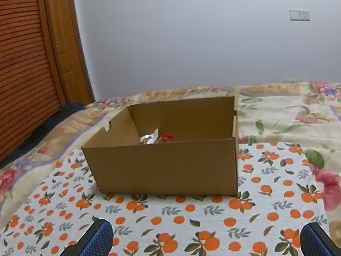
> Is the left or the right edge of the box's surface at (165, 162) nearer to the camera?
The right edge
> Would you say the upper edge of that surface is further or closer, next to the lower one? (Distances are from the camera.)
Closer
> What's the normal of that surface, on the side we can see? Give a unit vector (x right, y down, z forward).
x=-0.25, y=0.47, z=-0.85
